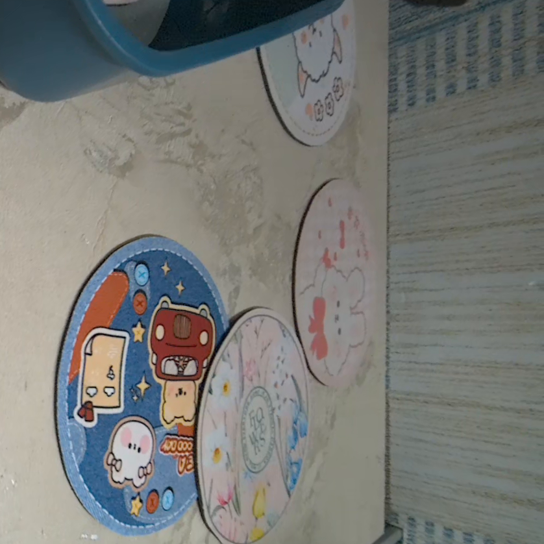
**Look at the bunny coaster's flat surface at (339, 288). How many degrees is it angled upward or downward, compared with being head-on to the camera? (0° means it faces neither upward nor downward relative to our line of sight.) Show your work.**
Normal (right, down, forward): [0.92, -0.04, -0.39]
Result: 3° up.

